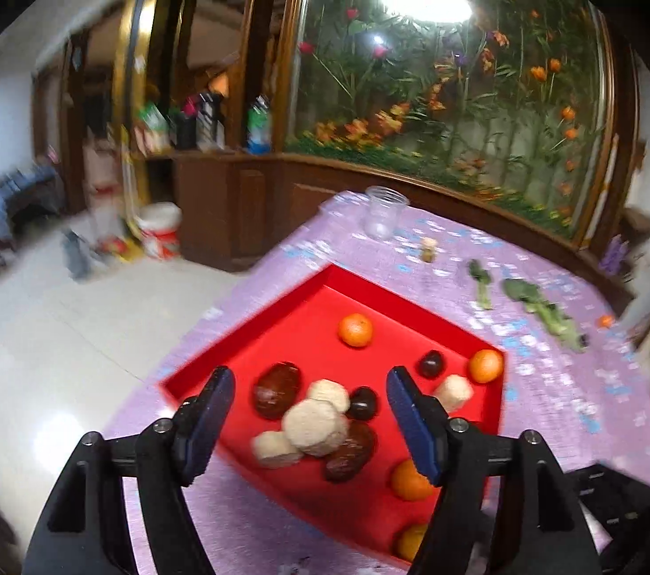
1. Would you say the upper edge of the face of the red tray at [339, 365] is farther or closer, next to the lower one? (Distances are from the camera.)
Farther.
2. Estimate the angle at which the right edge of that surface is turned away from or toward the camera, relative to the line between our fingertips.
Away by 8 degrees.
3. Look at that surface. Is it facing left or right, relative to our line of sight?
Right.
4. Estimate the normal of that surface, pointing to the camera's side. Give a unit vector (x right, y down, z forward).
[0.18, -0.79, -0.58]
